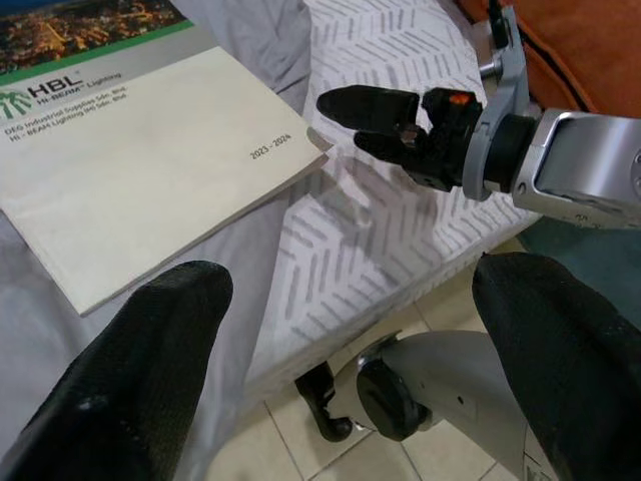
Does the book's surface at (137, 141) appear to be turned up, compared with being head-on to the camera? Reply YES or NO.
YES

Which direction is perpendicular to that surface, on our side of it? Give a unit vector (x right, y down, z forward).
[0.25, -0.45, -0.86]

